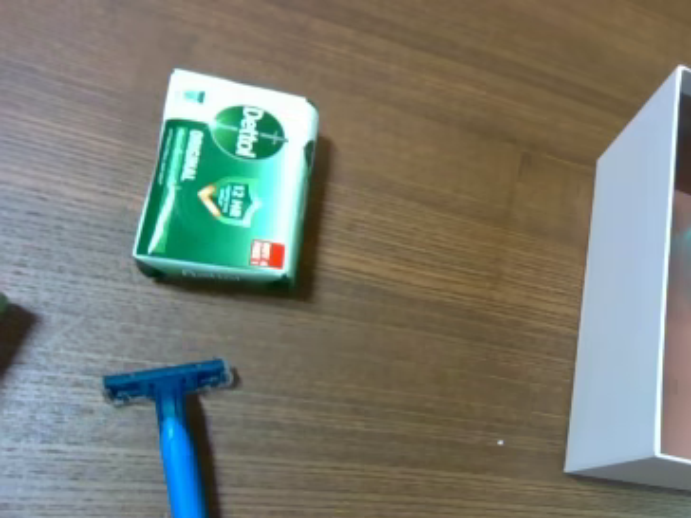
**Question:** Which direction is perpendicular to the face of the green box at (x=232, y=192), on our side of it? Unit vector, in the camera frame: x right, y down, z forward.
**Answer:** [0.04, -0.34, -0.94]

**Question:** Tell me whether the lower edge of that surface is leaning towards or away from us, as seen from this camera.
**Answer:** towards

